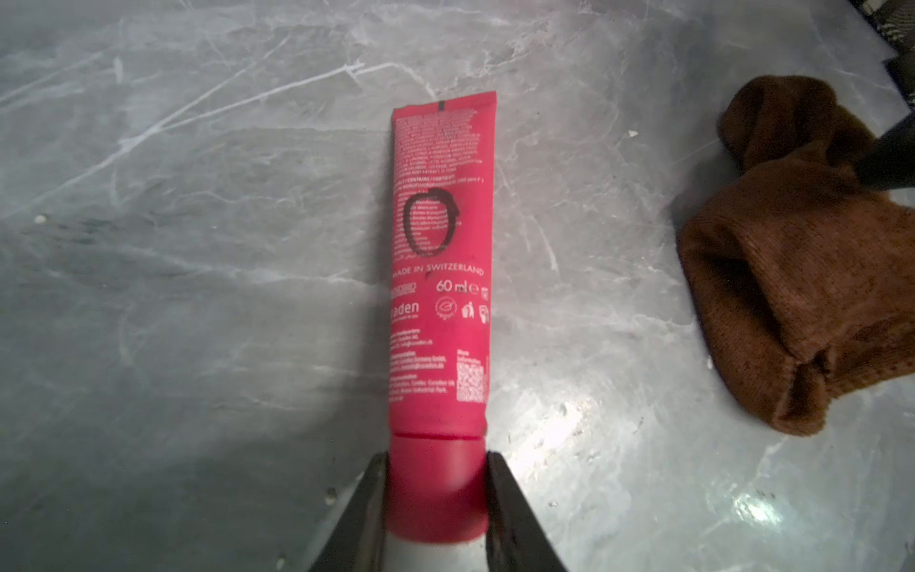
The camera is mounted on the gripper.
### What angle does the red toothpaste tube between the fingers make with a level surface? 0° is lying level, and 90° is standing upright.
4 degrees

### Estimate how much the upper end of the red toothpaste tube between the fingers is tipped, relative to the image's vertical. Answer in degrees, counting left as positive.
0

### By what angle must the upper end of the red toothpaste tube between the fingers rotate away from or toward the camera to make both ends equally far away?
turn it 22 degrees toward the camera

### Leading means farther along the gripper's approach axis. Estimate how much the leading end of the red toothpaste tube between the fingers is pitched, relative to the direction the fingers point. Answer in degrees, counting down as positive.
-45

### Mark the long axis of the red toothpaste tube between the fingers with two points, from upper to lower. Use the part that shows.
438,90 and 436,542

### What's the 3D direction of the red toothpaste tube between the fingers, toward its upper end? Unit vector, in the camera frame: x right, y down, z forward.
[-0.02, -0.95, 0.32]

